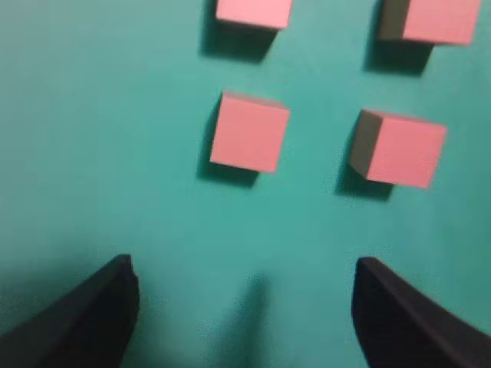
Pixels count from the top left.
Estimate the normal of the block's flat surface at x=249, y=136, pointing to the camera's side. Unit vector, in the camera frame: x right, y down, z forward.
[0.02, 0.35, -0.94]
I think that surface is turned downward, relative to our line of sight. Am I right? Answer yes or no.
yes
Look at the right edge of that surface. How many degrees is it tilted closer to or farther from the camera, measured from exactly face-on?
farther from the camera by 2 degrees
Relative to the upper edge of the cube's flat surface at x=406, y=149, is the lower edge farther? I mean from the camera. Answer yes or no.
yes
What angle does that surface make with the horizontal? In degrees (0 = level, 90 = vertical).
7 degrees
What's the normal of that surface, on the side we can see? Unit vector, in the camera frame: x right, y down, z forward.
[-0.05, 0.42, -0.91]
